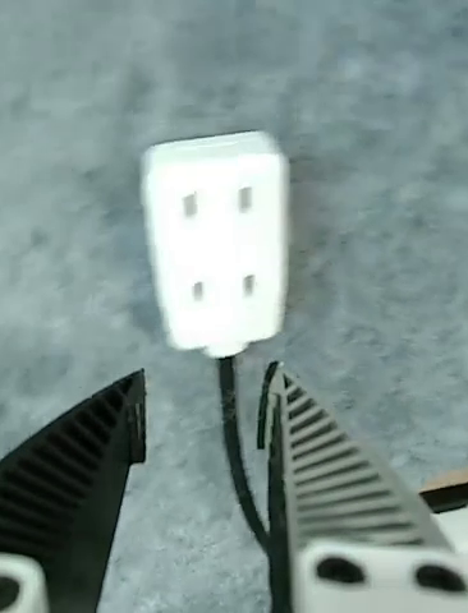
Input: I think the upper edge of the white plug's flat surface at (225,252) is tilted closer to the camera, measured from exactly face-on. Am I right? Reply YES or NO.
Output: YES
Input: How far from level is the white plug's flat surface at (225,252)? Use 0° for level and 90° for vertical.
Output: 4°
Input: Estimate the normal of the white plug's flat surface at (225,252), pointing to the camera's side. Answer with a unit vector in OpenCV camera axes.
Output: x=0.13, y=0.57, z=-0.81
